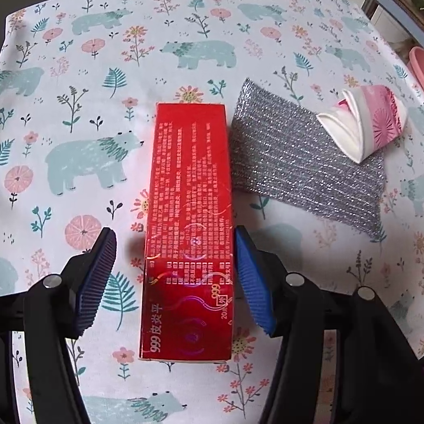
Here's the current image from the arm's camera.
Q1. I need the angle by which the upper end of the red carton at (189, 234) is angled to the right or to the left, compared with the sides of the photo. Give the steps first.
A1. Ends: upper (196, 103); lower (179, 363)
Result: to the right by 4 deg

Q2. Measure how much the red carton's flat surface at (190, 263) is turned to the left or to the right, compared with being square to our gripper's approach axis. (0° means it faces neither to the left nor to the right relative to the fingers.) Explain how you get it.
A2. Normal (right, down, forward): [0.09, -0.35, -0.93]
Fingers: [-0.15, -0.42, 0.89]
Result: to the left by 5 deg

